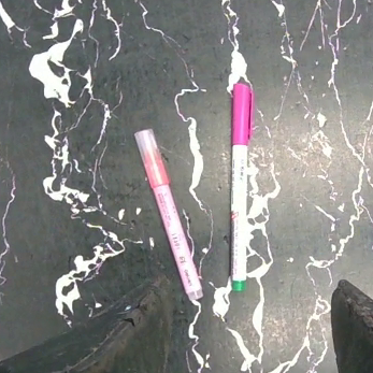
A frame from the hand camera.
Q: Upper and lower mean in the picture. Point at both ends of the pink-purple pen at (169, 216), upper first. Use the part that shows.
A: (142, 130) and (196, 300)
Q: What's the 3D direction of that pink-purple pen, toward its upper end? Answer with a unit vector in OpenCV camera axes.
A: [-0.29, -0.95, 0.07]
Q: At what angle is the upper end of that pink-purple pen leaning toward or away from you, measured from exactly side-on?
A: 1 degree away
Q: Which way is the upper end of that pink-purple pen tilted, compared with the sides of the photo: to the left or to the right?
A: left
